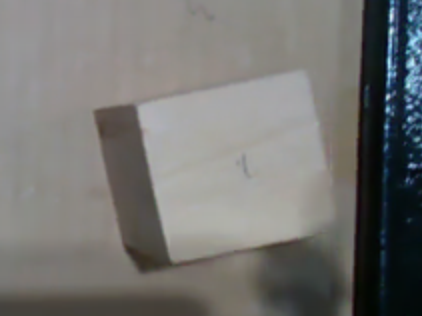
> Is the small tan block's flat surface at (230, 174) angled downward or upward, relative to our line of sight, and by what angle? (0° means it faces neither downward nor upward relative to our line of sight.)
1 degree down.
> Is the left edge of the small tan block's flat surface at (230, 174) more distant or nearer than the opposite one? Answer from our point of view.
Nearer.
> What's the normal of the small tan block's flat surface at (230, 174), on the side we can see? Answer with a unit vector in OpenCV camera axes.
x=0.40, y=-0.01, z=-0.92
